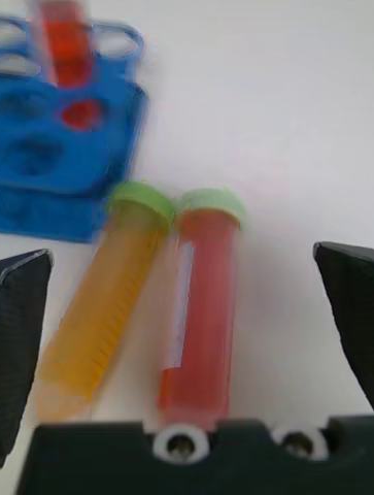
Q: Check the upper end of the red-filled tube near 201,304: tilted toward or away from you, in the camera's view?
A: away
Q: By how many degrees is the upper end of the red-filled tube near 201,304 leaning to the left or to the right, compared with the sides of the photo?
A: right by 4 degrees
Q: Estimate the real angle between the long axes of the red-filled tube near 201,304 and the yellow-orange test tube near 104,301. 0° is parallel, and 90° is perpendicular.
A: 13 degrees
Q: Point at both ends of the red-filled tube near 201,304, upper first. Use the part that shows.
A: 208,189 and 193,427
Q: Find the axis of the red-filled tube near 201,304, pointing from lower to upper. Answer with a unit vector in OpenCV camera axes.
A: (0.07, -0.83, 0.55)
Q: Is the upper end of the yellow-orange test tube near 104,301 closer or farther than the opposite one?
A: farther
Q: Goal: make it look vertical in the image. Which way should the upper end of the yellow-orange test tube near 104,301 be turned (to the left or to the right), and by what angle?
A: turn it left by 24 degrees
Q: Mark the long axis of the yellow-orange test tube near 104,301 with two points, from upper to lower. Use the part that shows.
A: 154,188 and 49,424
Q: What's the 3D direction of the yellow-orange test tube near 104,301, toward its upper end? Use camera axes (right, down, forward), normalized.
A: (0.30, -0.81, 0.50)
